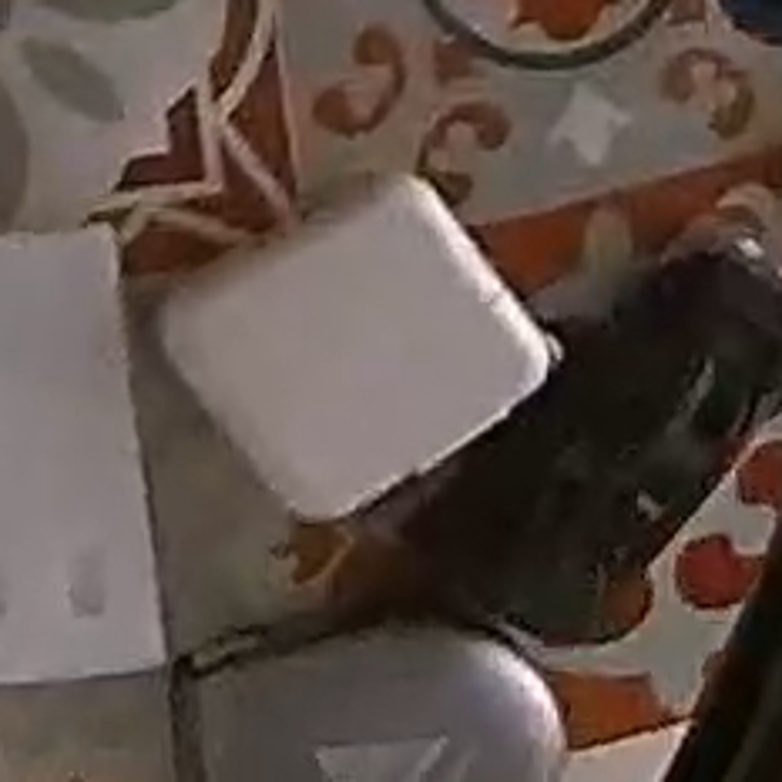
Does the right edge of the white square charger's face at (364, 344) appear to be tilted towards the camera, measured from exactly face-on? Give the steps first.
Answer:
Normal (right, down, forward): (0.17, 0.12, -0.98)
Result: No
